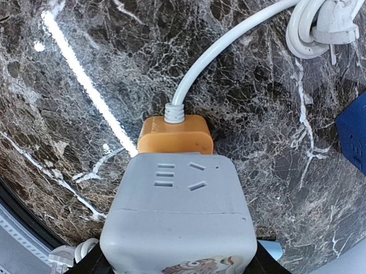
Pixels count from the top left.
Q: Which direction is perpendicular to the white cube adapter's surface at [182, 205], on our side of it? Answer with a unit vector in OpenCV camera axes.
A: [0.02, -0.87, -0.49]
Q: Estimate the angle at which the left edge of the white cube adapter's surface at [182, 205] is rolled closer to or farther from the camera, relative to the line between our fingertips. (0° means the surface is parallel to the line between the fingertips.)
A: 1 degree closer to the camera
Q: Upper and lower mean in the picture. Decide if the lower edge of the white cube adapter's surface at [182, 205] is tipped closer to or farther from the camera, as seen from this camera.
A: closer to the camera
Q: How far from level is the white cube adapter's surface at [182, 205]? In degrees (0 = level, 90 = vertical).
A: 87 degrees
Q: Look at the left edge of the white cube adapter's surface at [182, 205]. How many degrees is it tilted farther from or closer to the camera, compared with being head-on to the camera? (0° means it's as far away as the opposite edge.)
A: 2 degrees closer to the camera
